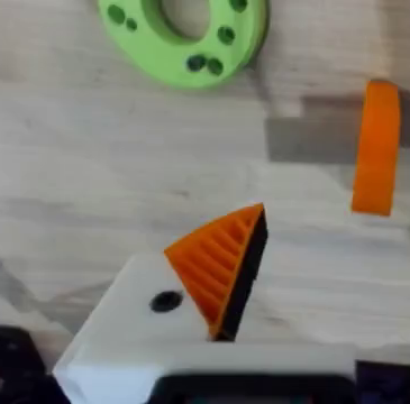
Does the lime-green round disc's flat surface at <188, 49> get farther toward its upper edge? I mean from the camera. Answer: No
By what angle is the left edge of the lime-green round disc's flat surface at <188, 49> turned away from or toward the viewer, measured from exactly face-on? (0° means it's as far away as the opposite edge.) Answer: 23 degrees away
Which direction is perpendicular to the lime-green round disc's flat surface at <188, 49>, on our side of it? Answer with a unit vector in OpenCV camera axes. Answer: x=-0.35, y=0.50, z=-0.79
